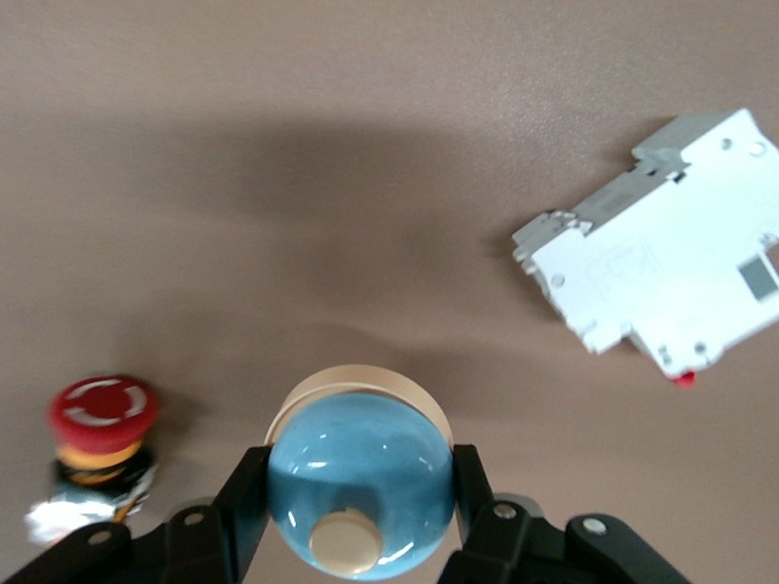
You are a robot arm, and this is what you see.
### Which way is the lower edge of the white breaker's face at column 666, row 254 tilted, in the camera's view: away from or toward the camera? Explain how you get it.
Normal (right, down, forward): (-0.07, 0.30, -0.95)
Result: away

